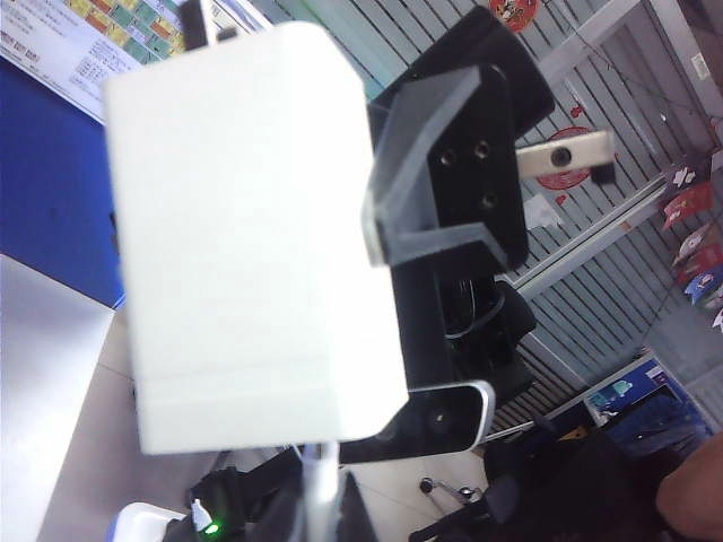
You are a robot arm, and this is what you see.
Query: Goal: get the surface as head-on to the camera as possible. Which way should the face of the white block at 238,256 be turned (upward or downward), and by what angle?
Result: Turn it down by 5 degrees.
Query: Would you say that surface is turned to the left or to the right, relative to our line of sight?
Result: Left.
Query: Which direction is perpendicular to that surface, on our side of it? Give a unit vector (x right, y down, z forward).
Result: x=-0.28, y=-0.06, z=-0.96
